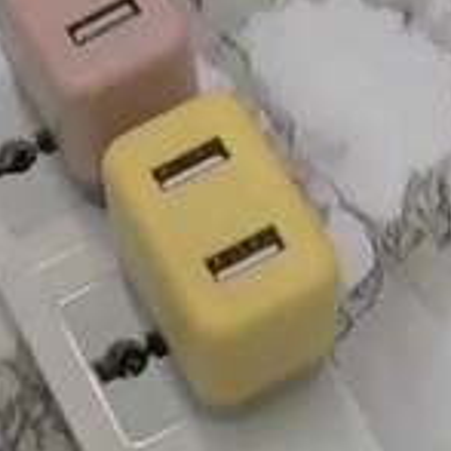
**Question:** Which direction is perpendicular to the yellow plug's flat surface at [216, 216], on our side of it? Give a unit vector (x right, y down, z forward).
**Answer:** (-0.06, -0.39, -0.92)

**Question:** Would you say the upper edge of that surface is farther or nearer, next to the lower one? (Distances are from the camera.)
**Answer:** farther

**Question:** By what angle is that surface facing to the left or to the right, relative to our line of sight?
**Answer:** 4 degrees left

